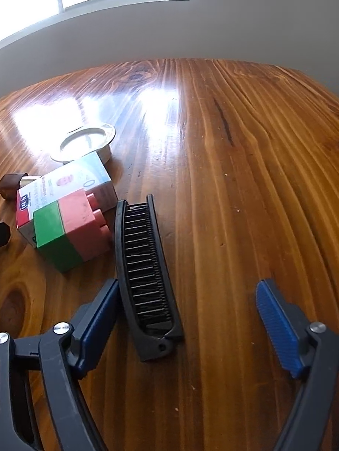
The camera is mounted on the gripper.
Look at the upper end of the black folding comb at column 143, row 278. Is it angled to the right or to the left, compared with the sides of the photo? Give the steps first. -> Ends: upper column 131, row 196; lower column 160, row 358
Result: left
